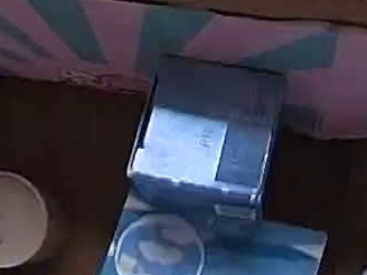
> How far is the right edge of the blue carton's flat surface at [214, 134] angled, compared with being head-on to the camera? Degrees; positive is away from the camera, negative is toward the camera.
-5
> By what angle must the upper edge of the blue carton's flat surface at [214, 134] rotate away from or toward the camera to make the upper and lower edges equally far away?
Turn it 9 deg toward the camera
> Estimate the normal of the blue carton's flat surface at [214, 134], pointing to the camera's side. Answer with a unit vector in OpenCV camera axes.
[-0.14, -0.15, -0.98]
